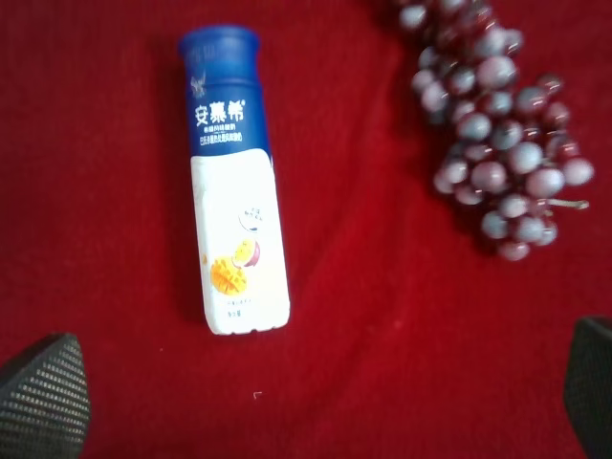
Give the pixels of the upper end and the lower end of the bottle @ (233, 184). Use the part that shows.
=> (215, 27) and (249, 332)
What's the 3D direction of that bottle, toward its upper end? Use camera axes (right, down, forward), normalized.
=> [-0.11, -0.99, 0.03]
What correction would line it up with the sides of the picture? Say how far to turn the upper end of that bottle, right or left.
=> Turn it 6° right
